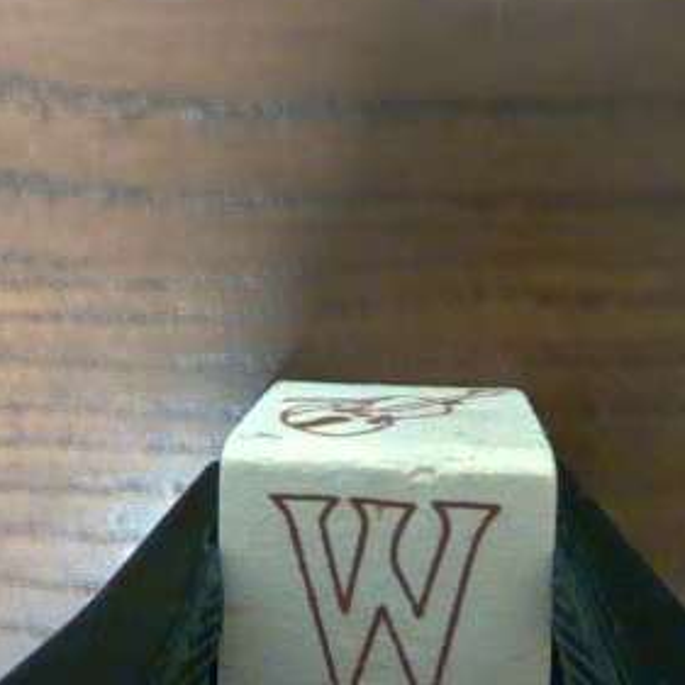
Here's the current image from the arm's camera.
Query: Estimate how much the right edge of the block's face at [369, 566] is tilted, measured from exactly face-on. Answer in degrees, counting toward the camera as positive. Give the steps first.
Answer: Normal (right, down, forward): (-0.07, 0.19, -0.98)
Result: 3
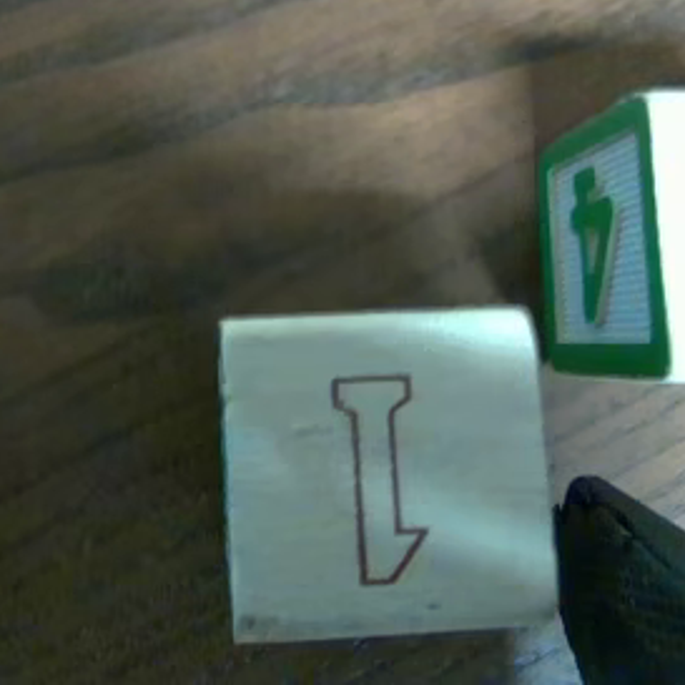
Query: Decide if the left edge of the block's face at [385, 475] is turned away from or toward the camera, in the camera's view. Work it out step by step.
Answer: Normal (right, down, forward): (0.14, -0.01, -0.99)
Result: toward
